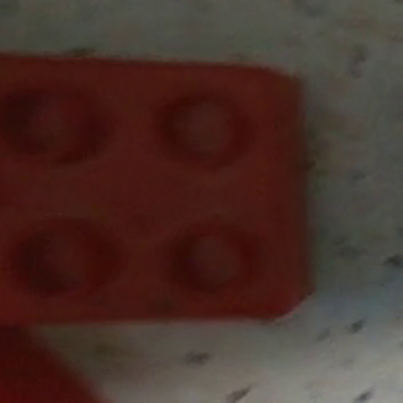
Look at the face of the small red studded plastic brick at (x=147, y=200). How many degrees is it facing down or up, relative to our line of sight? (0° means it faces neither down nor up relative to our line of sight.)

down by 2 degrees

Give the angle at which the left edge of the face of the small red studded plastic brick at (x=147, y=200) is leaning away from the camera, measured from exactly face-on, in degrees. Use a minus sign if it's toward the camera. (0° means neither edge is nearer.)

14

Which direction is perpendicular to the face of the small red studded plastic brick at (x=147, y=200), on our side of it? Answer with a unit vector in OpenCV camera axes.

(-0.20, 0.03, -0.98)

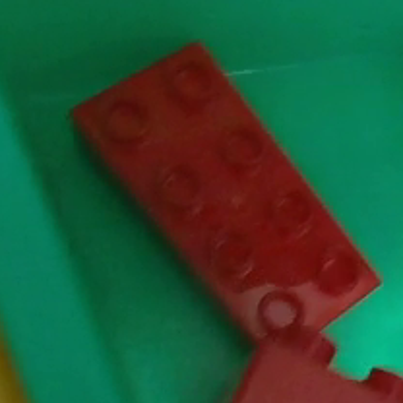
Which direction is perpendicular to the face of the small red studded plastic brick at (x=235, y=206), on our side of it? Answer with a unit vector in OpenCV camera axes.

(0.07, -0.30, -0.95)

